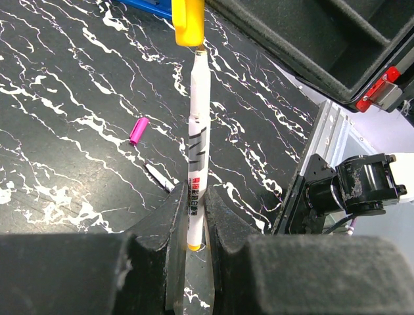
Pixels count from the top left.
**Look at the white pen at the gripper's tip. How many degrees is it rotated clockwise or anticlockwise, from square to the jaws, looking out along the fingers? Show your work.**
Ends: upper [203, 45]; lower [194, 250]
Axis, lower to upper (right, down, forward): [0.06, -0.87, -0.50]
Fingers: [-0.01, -0.76, 0.65]
Result: 3 degrees clockwise

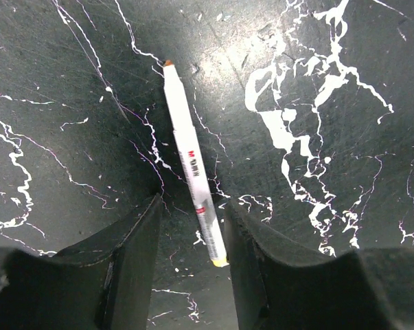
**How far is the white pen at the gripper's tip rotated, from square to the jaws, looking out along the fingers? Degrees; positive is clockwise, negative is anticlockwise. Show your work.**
Ends: upper [165, 61]; lower [220, 267]
Axis, lower to upper (right, down, forward): [-0.20, -0.83, -0.52]
Fingers: [-0.02, -0.76, 0.65]
Result: -13

